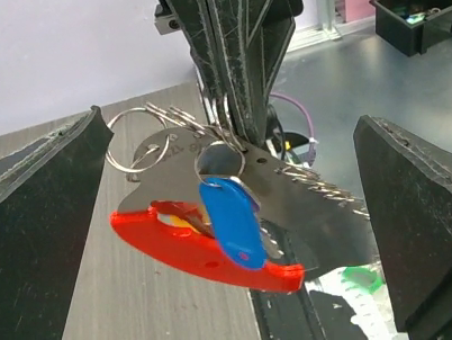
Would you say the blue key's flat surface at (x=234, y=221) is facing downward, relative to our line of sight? Yes.
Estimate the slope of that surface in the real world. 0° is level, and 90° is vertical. 73°.
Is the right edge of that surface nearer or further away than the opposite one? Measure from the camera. Nearer.
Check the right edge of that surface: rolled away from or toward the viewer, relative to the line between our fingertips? Toward the viewer.
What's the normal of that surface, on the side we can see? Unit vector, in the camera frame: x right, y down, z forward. [-0.27, 0.58, -0.77]
